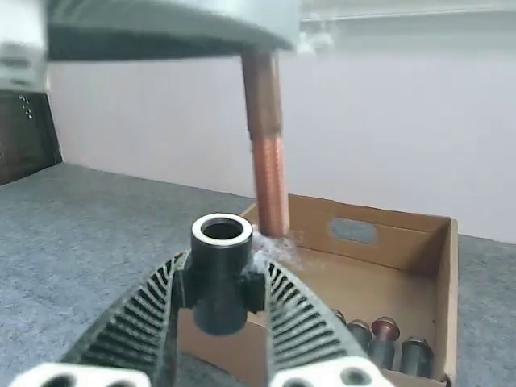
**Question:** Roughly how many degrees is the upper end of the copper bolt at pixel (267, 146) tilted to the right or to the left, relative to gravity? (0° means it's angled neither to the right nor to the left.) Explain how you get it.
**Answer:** Ends: upper (259, 48); lower (274, 237)
Axis, lower to upper (right, down, forward): x=-0.09, y=-0.97, z=-0.21
Up: x=-0.05, y=-0.92, z=-0.39
Result: Left by 3°.

